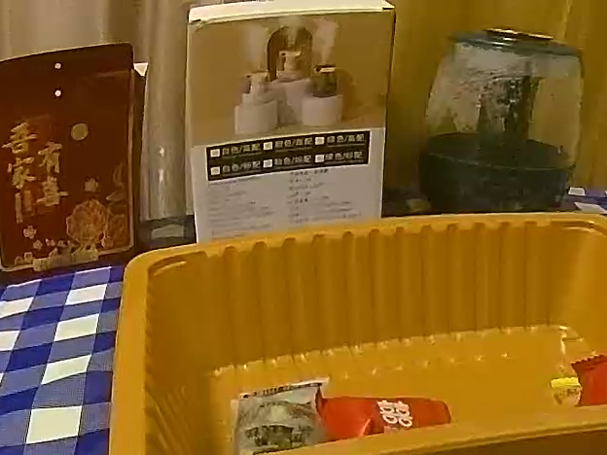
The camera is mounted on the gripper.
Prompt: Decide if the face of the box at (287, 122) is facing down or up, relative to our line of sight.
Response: Down.

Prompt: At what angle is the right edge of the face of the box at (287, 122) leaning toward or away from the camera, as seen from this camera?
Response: Away by 6°.

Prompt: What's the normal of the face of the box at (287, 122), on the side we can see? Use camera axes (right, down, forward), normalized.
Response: (0.13, 0.32, -0.94)

